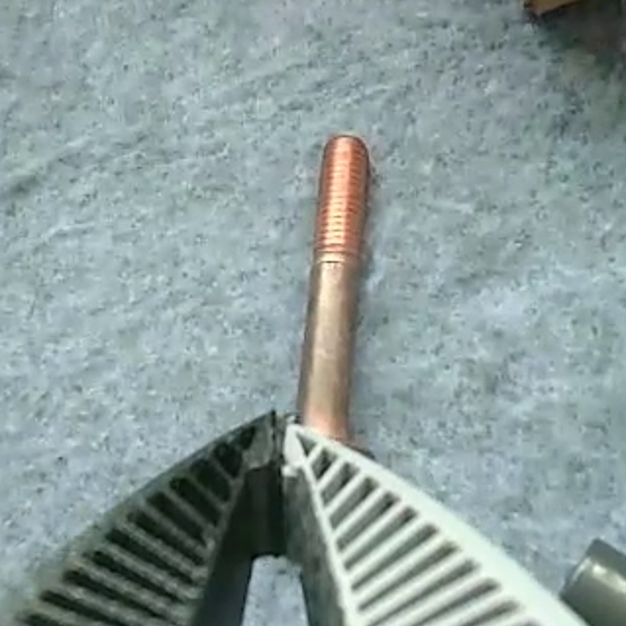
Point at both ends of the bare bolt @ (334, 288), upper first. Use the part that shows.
(351, 135) and (318, 439)
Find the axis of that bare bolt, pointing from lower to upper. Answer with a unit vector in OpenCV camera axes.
(0.11, -0.91, 0.39)
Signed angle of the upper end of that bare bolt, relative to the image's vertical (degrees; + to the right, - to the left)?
6
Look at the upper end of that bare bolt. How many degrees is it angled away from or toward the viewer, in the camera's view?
25° away
